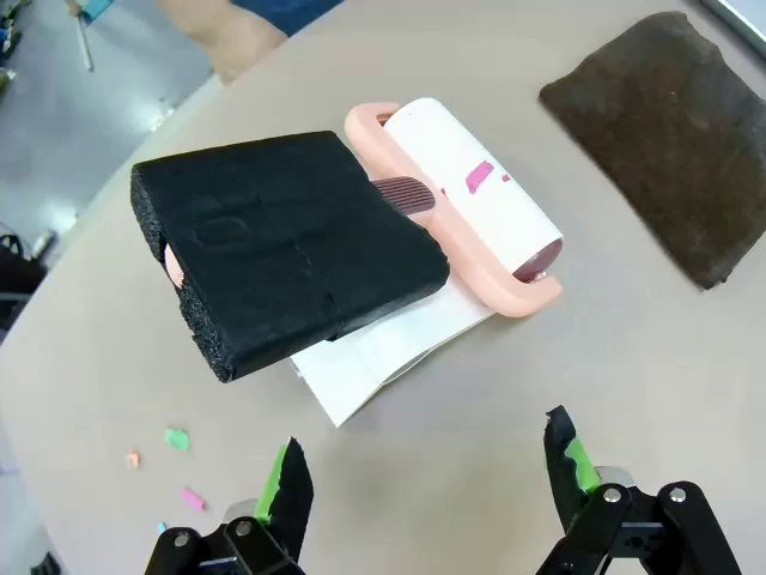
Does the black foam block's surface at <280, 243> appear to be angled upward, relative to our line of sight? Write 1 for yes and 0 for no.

1

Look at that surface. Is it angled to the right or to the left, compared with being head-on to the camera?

right

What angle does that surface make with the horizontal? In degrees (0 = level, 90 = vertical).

42 deg

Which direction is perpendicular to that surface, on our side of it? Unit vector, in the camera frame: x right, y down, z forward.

(0.41, -0.52, -0.75)

